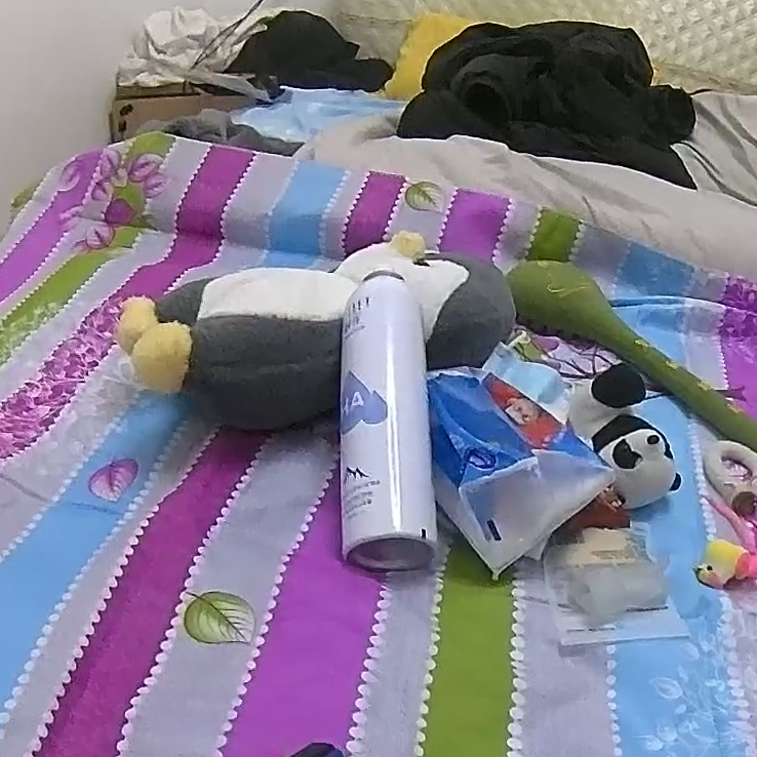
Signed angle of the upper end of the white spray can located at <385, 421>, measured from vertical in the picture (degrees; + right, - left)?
-1
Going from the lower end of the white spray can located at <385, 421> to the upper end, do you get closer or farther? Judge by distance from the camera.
Farther
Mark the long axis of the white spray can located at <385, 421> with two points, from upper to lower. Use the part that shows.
<384, 271> and <391, 571>
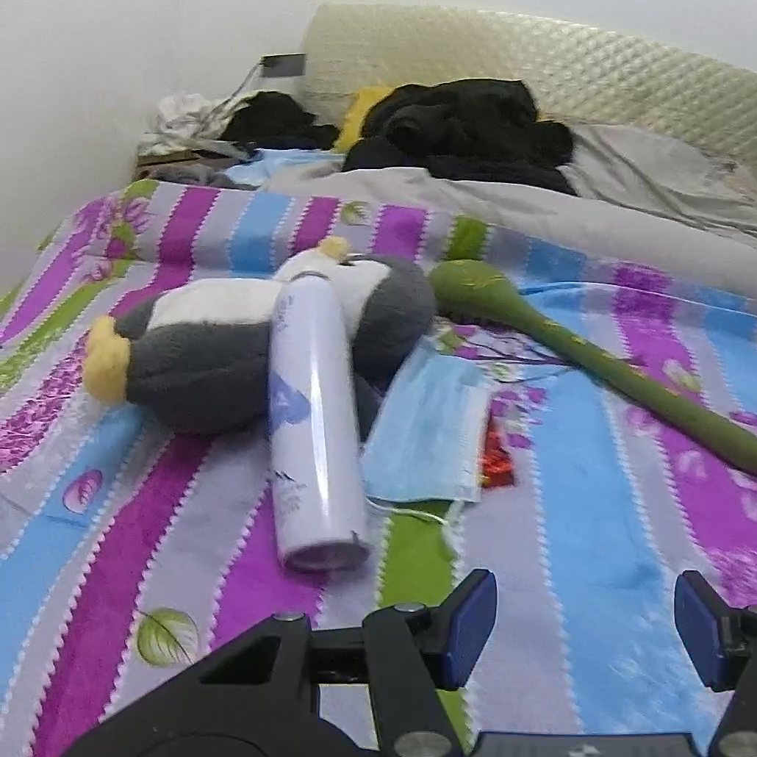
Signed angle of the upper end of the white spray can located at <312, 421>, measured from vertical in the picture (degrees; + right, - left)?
-3
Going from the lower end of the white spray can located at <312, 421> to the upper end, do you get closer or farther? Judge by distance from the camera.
Farther
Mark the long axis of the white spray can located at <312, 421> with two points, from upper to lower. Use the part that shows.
<310, 272> and <328, 569>
